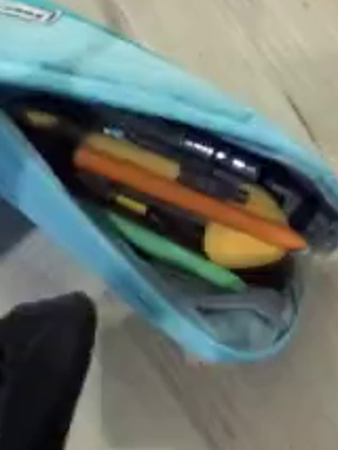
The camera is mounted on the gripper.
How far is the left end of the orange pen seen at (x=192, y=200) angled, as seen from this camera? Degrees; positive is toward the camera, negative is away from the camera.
0

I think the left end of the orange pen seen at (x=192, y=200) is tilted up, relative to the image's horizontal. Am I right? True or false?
True.

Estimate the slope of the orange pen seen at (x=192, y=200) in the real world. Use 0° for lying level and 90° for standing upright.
1°.

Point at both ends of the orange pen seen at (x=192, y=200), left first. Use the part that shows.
(x=74, y=153) and (x=305, y=246)

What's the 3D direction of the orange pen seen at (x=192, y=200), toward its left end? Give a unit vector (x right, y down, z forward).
[-0.93, -0.37, 0.02]

